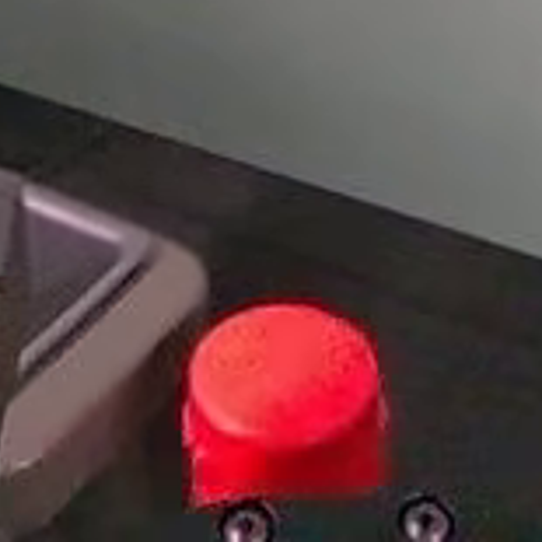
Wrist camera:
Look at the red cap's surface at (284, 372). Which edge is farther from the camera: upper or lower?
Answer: upper
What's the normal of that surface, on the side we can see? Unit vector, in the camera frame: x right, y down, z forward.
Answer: [-0.04, -0.68, -0.73]
